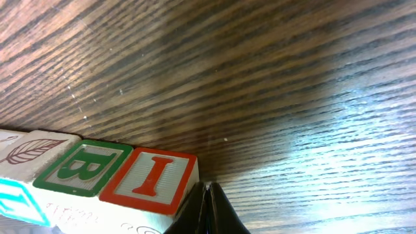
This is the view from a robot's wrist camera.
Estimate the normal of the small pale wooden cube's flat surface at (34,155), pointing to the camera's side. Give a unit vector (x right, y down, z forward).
[-0.10, -0.76, -0.64]
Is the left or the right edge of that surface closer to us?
Right.
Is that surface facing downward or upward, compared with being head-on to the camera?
Up.
